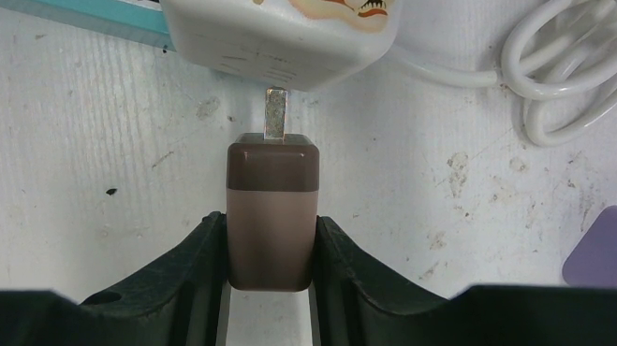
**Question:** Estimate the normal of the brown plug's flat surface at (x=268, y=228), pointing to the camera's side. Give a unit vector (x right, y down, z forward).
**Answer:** x=0.11, y=0.21, z=-0.97

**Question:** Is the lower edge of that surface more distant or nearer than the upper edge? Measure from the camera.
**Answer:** More distant

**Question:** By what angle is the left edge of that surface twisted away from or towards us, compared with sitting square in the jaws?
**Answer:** 2 degrees towards

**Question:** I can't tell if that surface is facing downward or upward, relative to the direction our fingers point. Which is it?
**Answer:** Up

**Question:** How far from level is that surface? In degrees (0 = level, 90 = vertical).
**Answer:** 8 degrees

